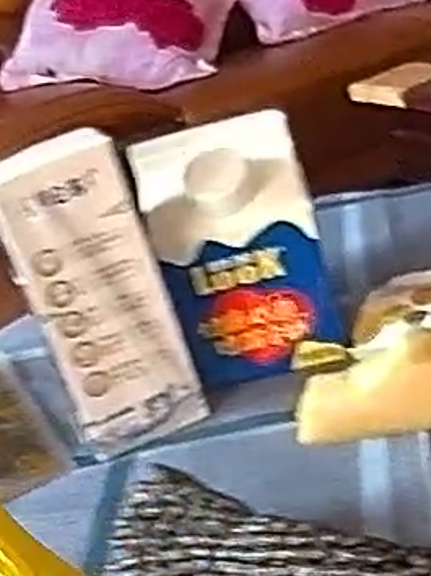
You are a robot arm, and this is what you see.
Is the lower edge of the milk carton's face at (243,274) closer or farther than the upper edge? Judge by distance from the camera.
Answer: farther
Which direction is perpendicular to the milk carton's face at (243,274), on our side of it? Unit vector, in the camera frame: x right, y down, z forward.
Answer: (0.04, 0.36, -0.93)
